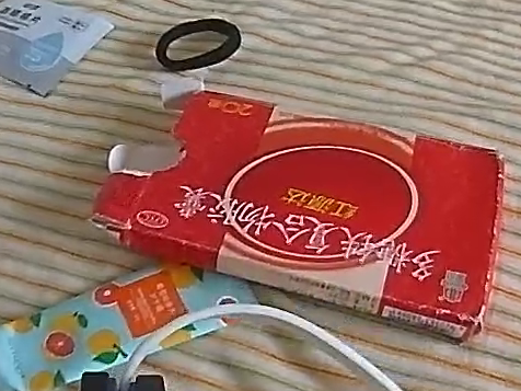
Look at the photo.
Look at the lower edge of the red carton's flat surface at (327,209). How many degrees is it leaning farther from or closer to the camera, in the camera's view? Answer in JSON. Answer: {"direction": "closer", "degrees": 33}
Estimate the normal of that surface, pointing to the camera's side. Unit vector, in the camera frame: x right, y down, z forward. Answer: (-0.01, -0.56, -0.83)
